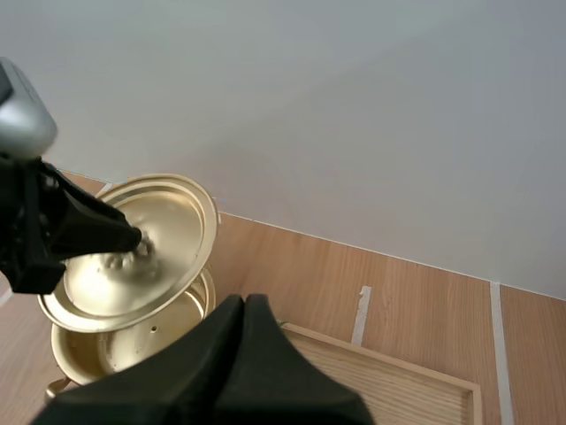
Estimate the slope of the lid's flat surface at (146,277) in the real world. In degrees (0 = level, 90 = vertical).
6 degrees.
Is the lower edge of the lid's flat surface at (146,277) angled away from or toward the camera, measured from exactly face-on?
Toward the camera.
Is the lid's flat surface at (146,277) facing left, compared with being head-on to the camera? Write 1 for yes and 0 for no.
1
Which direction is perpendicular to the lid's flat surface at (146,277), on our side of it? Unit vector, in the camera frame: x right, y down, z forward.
(-0.11, -0.65, -0.76)
